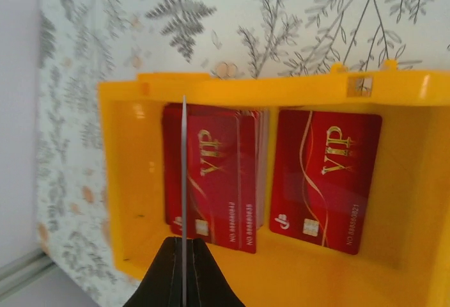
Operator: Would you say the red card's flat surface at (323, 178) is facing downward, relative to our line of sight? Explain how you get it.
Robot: Normal (right, down, forward): [-0.41, 0.21, -0.88]
Result: yes
